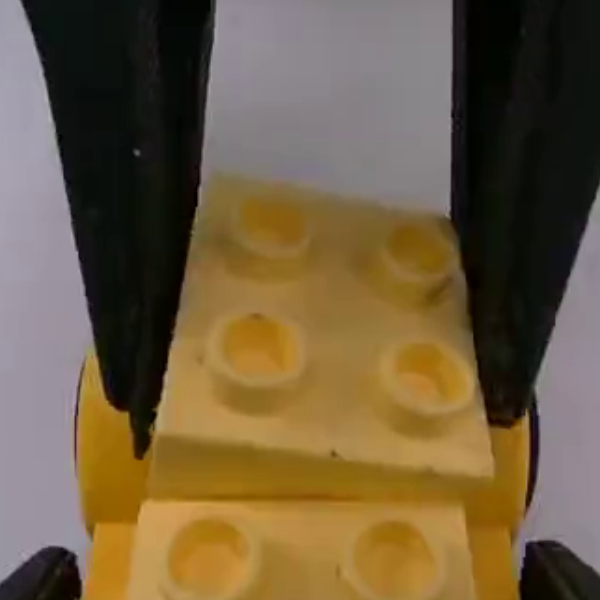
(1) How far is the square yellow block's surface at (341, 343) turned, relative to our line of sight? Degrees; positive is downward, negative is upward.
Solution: -32
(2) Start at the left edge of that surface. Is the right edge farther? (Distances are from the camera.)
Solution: Yes.
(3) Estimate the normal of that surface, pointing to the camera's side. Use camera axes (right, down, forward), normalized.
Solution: [0.15, -0.57, -0.81]
